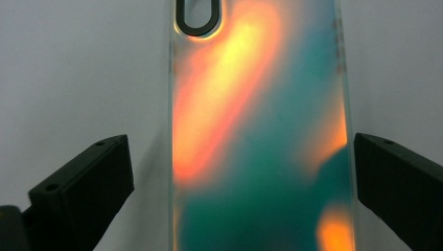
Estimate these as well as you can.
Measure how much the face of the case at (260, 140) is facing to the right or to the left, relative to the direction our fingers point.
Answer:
6° left
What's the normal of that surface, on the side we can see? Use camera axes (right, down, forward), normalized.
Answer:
[-0.10, -0.10, -0.99]
